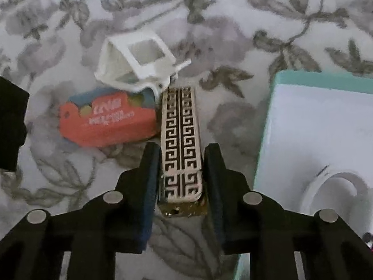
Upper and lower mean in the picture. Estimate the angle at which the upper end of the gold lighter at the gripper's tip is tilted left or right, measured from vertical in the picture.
2° left
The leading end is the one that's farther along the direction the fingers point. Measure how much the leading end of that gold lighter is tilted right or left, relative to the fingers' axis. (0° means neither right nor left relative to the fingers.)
1° left
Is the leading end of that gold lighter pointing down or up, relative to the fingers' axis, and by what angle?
23° up
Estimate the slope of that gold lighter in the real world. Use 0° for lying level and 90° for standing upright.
24°
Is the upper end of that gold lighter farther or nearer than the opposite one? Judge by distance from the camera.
farther
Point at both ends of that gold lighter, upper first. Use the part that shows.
(178,87) and (182,216)
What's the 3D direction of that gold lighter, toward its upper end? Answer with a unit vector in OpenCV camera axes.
x=-0.04, y=-0.77, z=0.63
